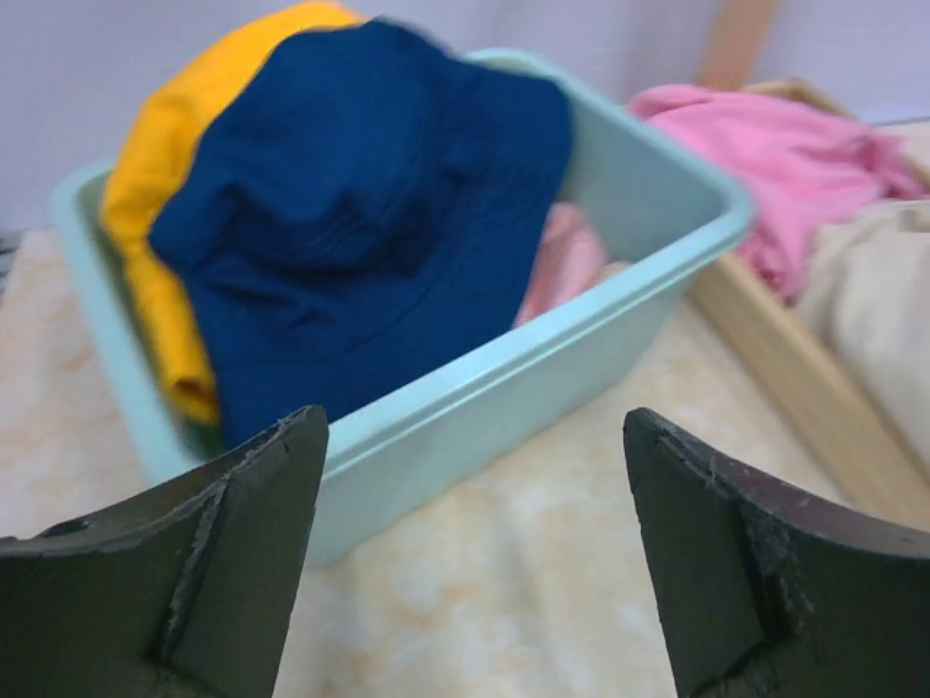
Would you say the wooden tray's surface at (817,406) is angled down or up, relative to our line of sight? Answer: down
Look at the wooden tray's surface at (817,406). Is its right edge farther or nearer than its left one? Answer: nearer
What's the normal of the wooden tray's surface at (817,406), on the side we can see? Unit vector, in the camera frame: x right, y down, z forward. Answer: (-0.95, 0.25, -0.21)
